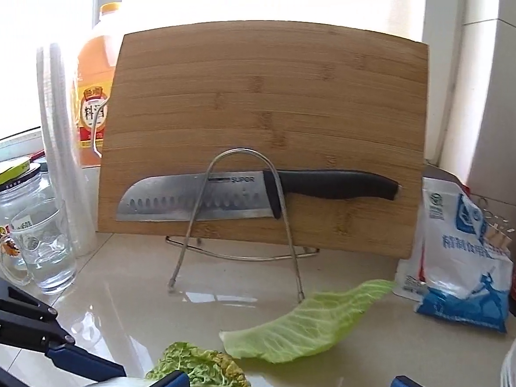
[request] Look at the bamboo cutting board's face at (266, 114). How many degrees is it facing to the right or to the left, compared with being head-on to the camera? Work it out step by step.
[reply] Normal (right, down, forward): (-0.13, -0.02, -0.99)
Result: Left by 6 deg.
